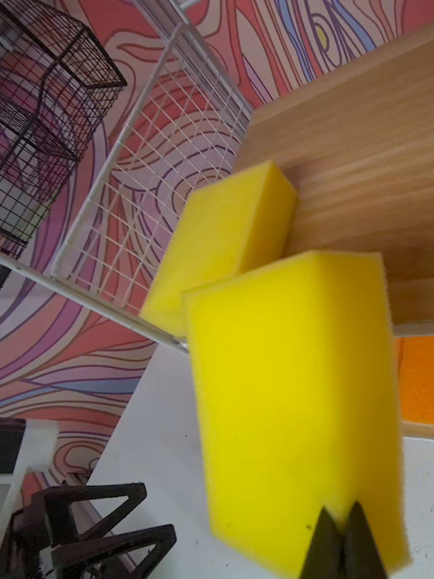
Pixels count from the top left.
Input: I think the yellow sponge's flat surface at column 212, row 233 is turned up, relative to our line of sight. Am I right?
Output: yes
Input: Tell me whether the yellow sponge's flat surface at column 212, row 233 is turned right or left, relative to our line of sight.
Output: left
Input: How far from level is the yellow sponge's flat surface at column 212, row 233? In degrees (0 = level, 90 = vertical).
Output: 0°
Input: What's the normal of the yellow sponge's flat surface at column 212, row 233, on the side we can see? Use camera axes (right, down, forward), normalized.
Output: (-0.71, -0.46, -0.53)
